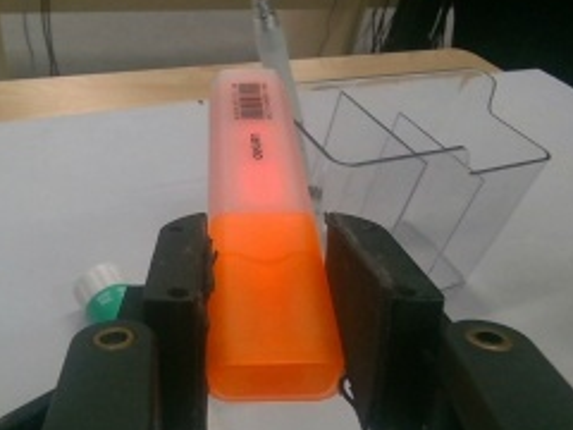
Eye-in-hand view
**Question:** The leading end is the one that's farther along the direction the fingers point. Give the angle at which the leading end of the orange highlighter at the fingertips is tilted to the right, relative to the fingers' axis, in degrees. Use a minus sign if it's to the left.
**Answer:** -1

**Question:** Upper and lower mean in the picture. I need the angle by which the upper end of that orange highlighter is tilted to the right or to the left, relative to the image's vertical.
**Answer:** Left by 7 deg.

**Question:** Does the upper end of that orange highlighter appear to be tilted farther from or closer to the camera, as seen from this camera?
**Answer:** Farther.

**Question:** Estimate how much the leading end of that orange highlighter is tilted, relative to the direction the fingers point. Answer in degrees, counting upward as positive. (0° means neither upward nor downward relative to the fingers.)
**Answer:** 28

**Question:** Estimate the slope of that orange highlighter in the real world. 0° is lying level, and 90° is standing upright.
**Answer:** 2 deg.

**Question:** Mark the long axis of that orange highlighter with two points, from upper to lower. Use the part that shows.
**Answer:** (242, 68) and (285, 402)

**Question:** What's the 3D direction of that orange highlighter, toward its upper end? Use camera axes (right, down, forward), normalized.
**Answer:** x=-0.12, y=-0.67, z=0.73

